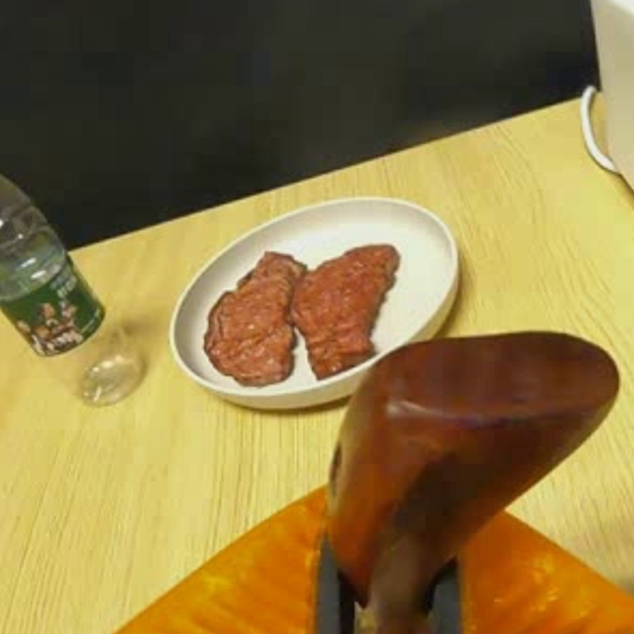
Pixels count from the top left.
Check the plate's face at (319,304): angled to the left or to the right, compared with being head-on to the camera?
Left

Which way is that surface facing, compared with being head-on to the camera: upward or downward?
Up

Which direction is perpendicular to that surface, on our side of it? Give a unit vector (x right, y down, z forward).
(-0.37, -0.67, -0.65)

